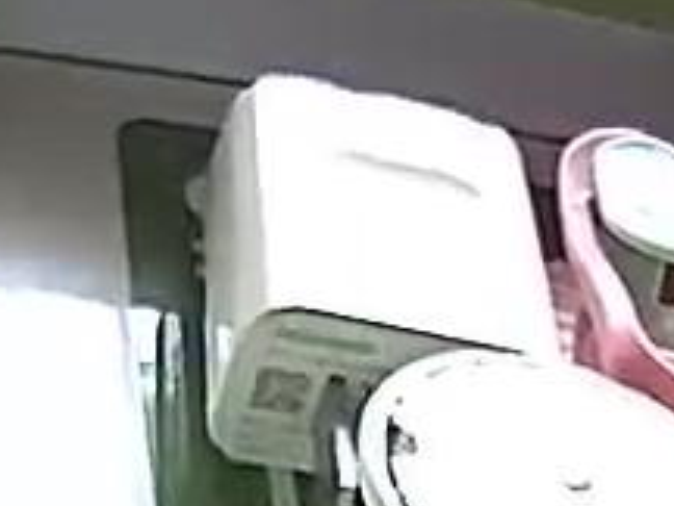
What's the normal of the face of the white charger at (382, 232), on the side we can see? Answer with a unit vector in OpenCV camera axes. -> (0.28, -0.77, -0.58)
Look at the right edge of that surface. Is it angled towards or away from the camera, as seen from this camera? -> away
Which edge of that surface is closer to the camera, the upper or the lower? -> lower
